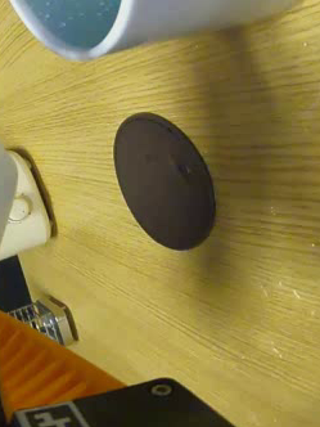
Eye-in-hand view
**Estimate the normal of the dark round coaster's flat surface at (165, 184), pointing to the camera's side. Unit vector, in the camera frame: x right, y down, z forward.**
[-0.73, 0.37, -0.57]

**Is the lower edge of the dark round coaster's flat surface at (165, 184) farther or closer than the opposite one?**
Farther.

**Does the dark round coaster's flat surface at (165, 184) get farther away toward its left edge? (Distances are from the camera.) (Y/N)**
Y

